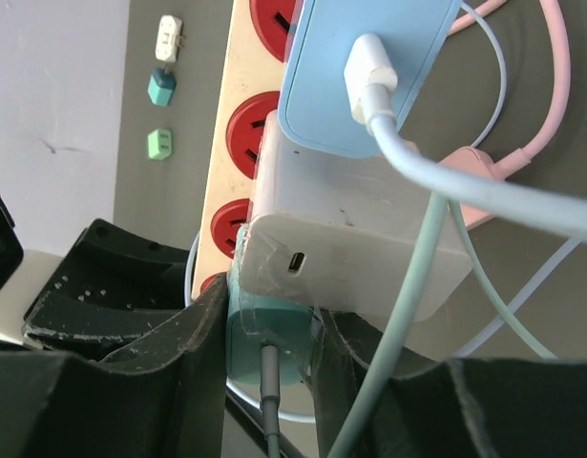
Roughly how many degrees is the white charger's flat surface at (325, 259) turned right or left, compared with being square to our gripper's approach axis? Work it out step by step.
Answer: Normal (right, down, forward): [0.01, 0.58, -0.82]
Fingers: [-0.02, -0.76, 0.65]
Result: Left by 2°.
